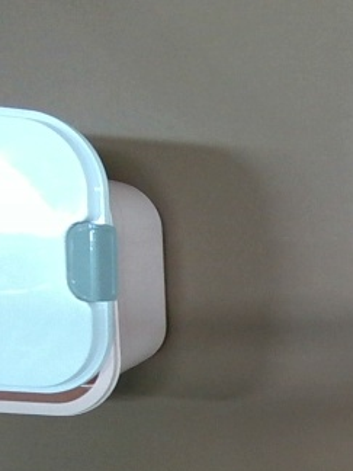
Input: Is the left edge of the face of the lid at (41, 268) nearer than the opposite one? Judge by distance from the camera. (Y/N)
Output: N
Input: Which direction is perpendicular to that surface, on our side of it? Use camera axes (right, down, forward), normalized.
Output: x=-0.42, y=0.01, z=-0.91
